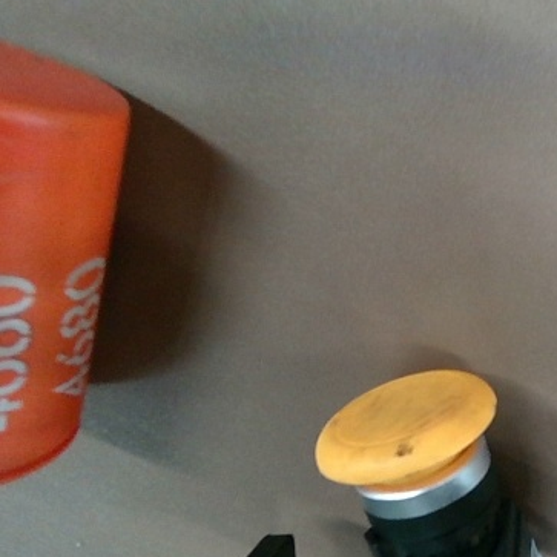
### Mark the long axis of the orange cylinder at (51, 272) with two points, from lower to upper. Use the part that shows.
(29, 479) and (73, 64)

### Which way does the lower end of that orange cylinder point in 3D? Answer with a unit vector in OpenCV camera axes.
(-0.23, 0.90, 0.38)

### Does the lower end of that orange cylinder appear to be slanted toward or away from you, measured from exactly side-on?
away

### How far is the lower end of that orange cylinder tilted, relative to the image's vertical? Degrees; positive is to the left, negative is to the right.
6

